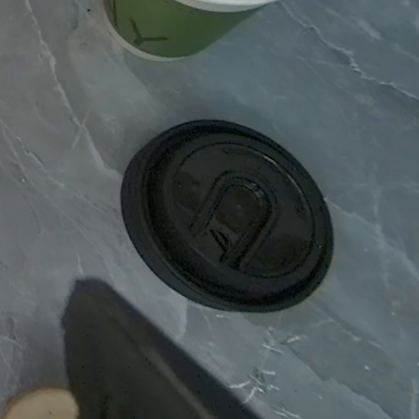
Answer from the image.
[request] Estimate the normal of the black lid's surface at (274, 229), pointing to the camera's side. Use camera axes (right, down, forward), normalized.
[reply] [0.35, -0.14, -0.93]
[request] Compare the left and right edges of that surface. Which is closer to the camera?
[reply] the left edge
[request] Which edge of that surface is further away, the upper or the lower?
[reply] the upper edge
